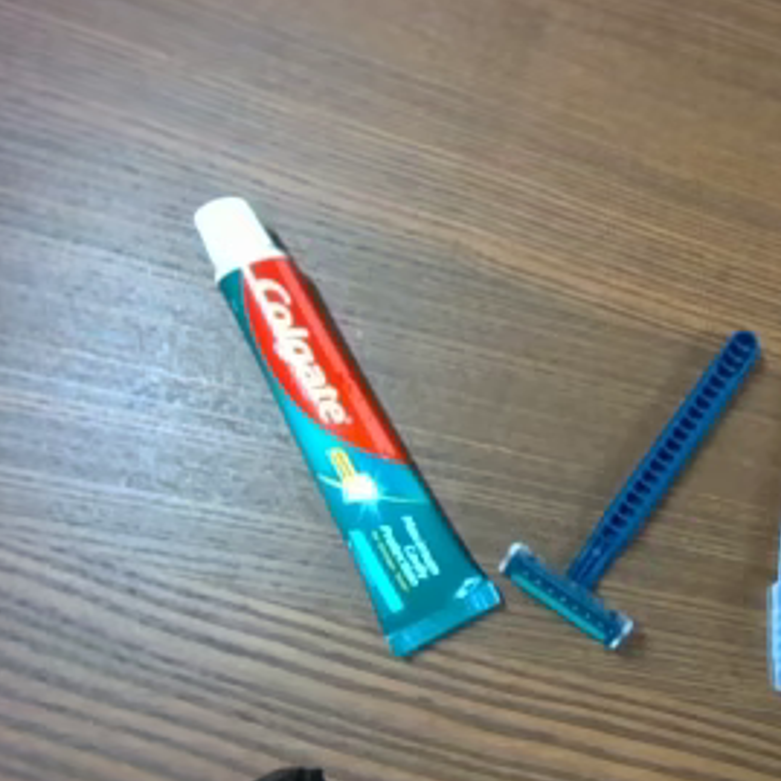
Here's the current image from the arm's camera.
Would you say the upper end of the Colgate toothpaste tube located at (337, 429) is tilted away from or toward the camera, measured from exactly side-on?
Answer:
away
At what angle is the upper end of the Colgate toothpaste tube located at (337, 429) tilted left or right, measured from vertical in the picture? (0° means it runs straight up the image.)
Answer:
28 degrees left
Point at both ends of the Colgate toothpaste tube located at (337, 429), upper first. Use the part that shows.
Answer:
(217, 199) and (446, 635)
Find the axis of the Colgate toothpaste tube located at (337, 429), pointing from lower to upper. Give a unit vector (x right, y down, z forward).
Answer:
(-0.42, -0.88, 0.22)
